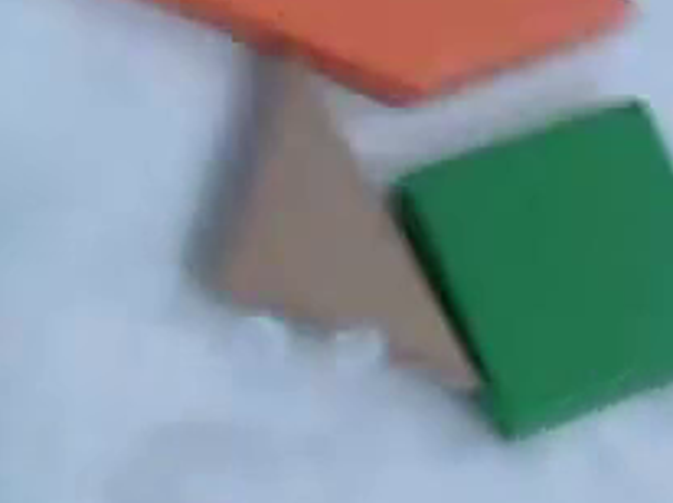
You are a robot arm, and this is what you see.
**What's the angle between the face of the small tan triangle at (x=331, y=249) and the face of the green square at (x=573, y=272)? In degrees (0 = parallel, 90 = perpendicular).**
0 deg.

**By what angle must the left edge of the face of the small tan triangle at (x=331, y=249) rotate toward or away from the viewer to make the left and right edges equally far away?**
Turn it 10 deg away from the viewer.

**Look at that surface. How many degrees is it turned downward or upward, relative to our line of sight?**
18 deg up.

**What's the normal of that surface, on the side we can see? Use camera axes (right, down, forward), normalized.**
[0.16, -0.30, -0.94]

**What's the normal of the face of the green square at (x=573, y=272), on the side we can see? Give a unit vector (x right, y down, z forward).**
[0.17, -0.30, -0.94]

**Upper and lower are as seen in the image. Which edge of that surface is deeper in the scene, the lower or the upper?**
Upper.

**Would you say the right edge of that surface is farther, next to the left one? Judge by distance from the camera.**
Yes.

